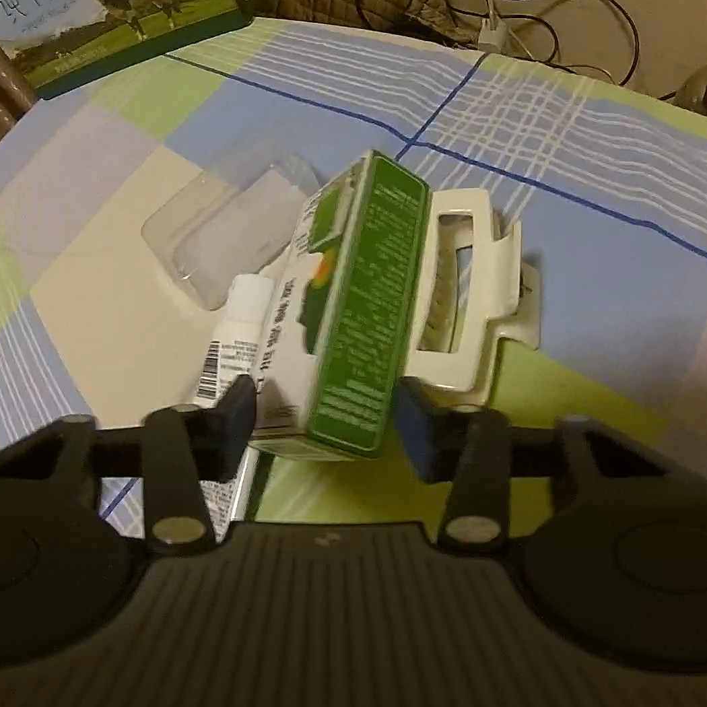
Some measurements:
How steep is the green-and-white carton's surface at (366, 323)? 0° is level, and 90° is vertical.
50°
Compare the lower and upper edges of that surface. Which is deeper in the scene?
Upper
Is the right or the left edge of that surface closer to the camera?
Left
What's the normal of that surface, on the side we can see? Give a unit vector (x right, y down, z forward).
[0.53, -0.13, -0.84]
